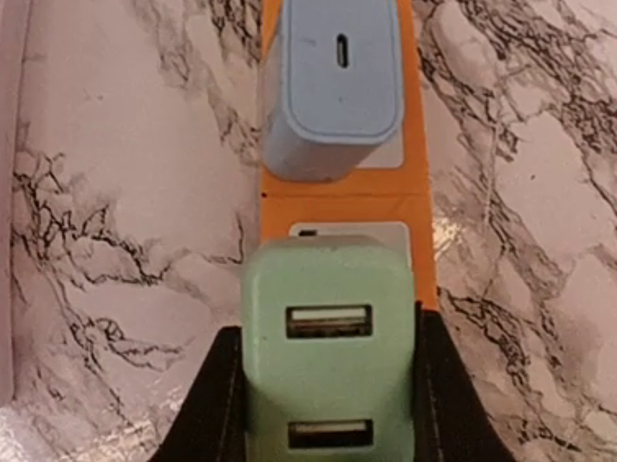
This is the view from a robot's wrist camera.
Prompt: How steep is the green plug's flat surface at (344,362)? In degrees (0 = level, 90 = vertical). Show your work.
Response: Normal (right, down, forward): [0.03, -0.02, -1.00]
Up: [0.13, -0.15, -0.98]
Result: 10°

